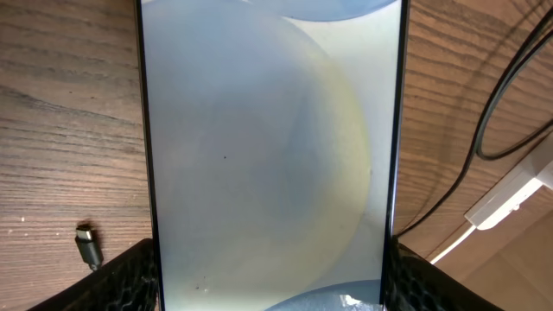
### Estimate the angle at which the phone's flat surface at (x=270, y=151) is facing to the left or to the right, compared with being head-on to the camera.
To the right by 1 degree.

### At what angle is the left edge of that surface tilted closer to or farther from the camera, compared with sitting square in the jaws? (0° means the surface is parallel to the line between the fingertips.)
Closer to the camera by 3 degrees.

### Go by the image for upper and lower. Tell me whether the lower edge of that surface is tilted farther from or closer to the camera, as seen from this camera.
Farther from the camera.

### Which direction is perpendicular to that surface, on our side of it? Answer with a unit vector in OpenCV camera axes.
(0.05, 0.21, -0.98)

